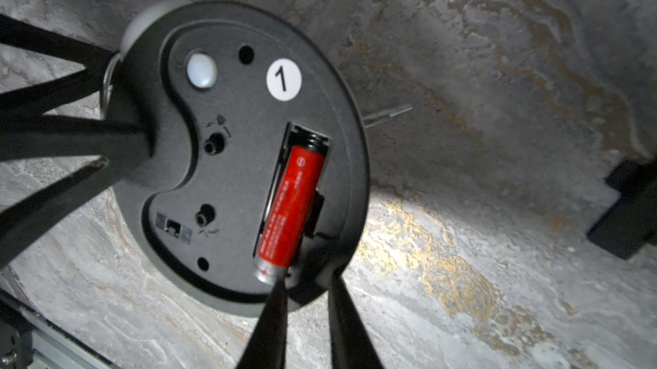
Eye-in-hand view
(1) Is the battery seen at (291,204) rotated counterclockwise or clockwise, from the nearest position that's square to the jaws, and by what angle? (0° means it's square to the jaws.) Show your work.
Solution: Ends: upper (314,134); lower (266,283)
Axis, lower to upper (right, down, forward): [0.34, -0.91, -0.25]
Fingers: [-0.05, -0.56, 0.83]
Result: clockwise by 19 degrees
